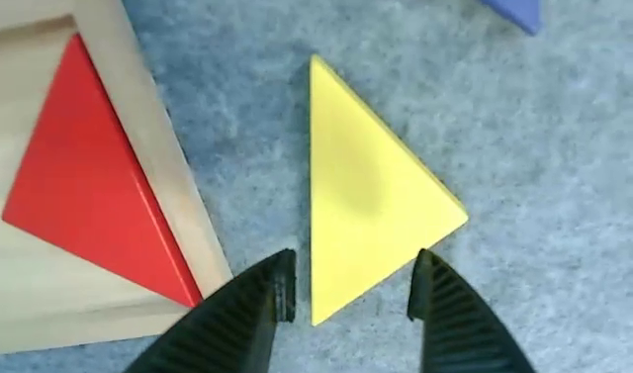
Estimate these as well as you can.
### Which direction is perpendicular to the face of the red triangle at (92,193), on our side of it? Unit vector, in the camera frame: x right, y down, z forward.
x=-0.05, y=0.49, z=-0.87

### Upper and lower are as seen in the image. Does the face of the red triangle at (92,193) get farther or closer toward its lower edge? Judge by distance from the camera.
farther

